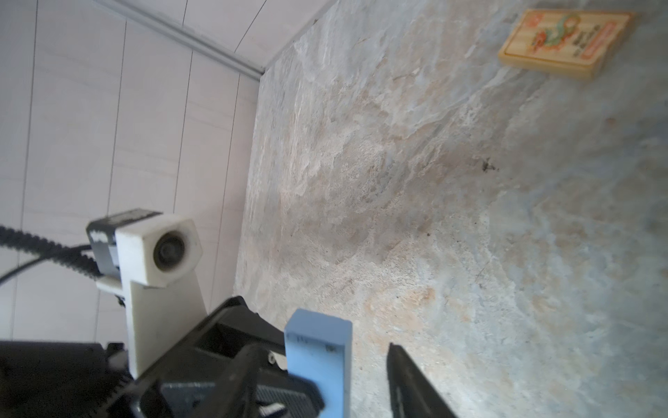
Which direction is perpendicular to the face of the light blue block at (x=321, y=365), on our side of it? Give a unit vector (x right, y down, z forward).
x=-0.23, y=0.26, z=-0.94
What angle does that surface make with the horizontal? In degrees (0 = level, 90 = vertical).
43 degrees
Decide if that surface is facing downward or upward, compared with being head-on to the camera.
Down
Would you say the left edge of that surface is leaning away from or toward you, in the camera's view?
Away
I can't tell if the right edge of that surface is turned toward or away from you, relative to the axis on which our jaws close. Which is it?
Toward
